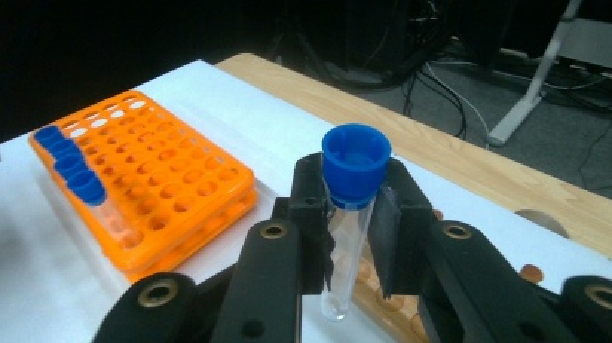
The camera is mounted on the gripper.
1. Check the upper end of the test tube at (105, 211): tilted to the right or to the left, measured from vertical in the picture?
To the left.
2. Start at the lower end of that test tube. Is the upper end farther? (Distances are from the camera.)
No.
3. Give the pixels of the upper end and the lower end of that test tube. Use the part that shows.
(76, 173) and (133, 247)
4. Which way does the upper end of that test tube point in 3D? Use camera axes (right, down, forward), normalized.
(0.01, -0.66, -0.75)
